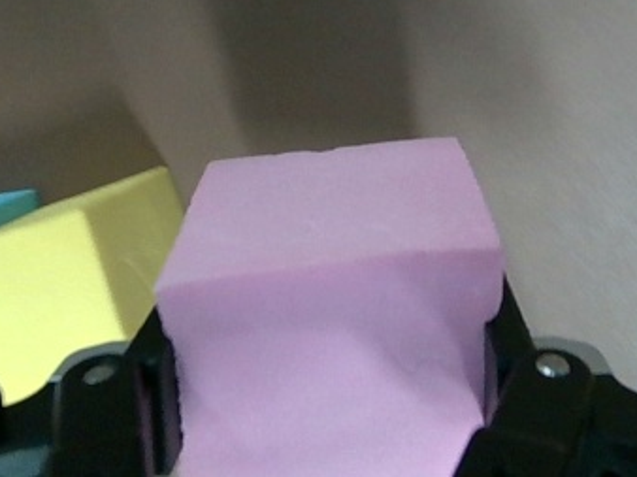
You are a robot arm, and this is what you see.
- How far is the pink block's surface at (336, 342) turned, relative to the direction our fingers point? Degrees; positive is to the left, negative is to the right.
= -4
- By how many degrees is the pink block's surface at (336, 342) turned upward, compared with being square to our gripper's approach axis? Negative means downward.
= -4
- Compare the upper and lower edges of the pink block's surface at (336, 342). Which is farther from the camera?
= lower
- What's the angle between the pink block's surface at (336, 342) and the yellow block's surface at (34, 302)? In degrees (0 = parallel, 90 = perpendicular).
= 18°
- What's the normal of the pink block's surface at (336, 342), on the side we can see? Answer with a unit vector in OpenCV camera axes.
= [-0.01, 0.45, -0.89]
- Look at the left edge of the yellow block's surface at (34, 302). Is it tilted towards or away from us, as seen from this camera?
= away
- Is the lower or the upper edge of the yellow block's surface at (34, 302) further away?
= lower
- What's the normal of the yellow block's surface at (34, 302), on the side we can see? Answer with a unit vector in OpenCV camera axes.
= [-0.25, 0.26, -0.93]
